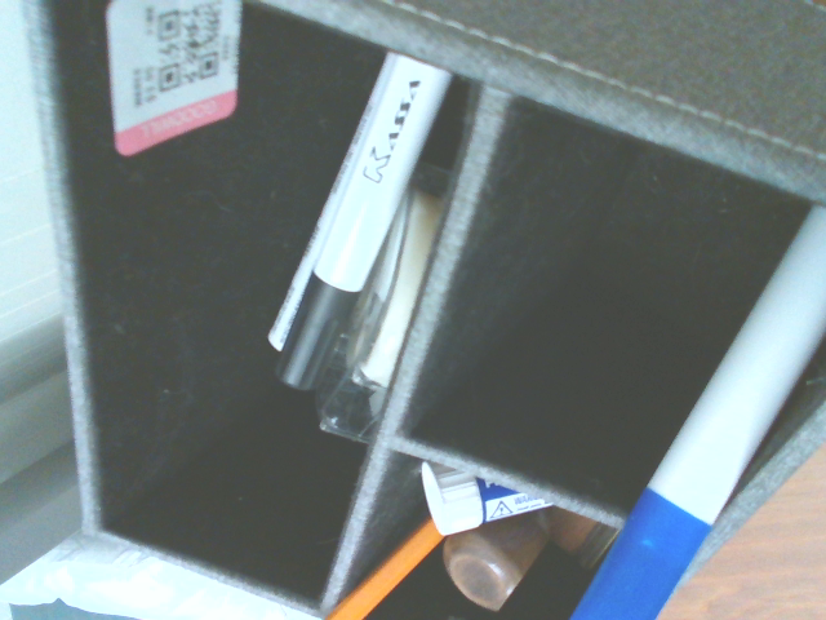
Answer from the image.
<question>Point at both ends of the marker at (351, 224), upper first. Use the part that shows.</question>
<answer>(421, 60) and (283, 382)</answer>
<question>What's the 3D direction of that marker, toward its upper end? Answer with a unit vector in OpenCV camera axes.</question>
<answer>[0.40, -0.81, -0.42]</answer>
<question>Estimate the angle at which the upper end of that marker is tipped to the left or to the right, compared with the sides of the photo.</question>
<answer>right by 23 degrees</answer>
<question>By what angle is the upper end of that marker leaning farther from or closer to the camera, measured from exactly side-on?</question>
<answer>closer by 22 degrees</answer>
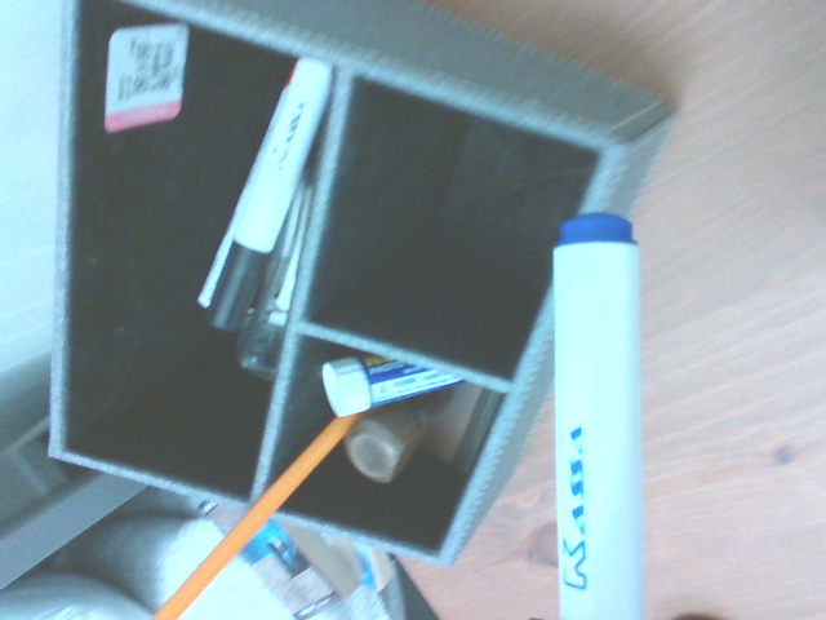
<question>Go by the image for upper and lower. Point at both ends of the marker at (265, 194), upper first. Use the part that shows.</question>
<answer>(317, 60) and (214, 325)</answer>
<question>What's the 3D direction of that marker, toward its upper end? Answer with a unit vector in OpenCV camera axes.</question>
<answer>[0.40, -0.90, -0.19]</answer>
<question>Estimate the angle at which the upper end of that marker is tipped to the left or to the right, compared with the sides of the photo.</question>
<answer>right by 21 degrees</answer>
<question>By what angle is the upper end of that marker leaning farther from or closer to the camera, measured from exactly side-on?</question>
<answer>closer by 7 degrees</answer>
